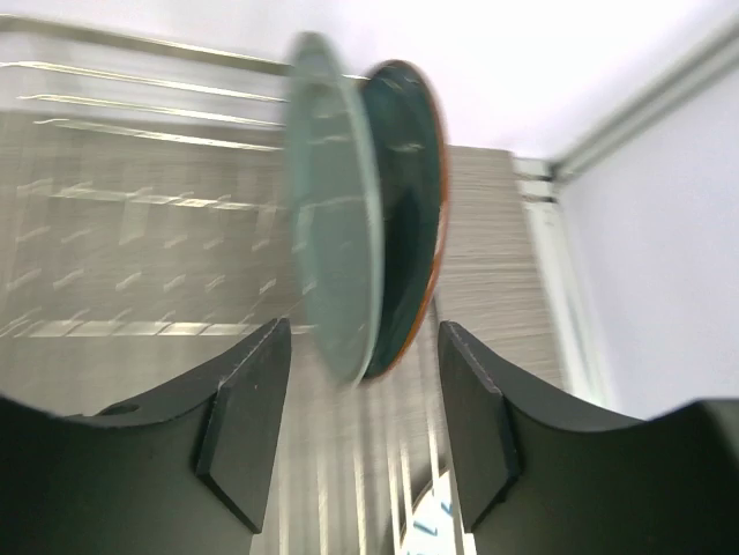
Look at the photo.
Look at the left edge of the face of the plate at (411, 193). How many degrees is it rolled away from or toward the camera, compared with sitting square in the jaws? 63° away from the camera
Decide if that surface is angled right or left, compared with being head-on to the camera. left
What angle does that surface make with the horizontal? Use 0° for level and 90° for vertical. 82°
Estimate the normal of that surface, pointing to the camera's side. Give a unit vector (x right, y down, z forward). x=-0.89, y=-0.05, z=-0.45
